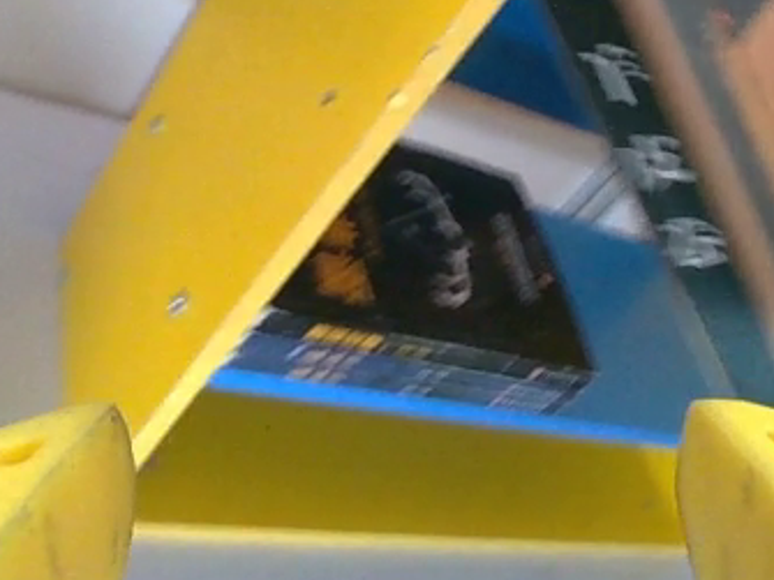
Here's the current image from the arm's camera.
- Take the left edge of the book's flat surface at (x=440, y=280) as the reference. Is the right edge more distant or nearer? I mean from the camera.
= More distant.
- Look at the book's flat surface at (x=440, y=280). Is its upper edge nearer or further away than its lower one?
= Further away.
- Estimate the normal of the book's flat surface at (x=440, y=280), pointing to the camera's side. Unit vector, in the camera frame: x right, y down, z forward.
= [0.56, -0.56, -0.61]
